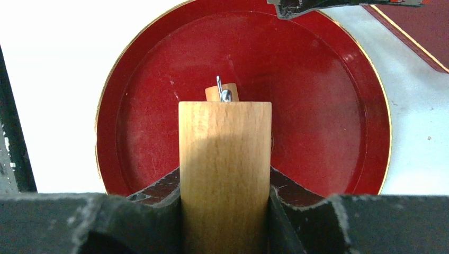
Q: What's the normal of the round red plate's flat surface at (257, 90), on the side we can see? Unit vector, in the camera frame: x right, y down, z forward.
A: [0.00, 0.10, -1.00]
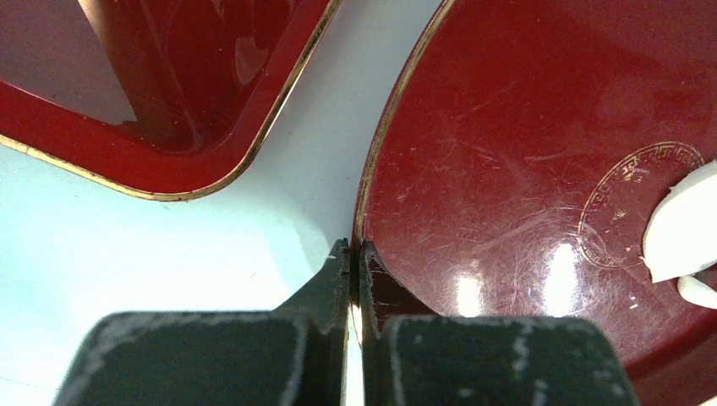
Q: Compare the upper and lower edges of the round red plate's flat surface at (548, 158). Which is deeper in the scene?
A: Lower
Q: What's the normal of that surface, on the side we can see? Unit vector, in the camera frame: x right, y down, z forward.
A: [0.24, 0.41, -0.88]
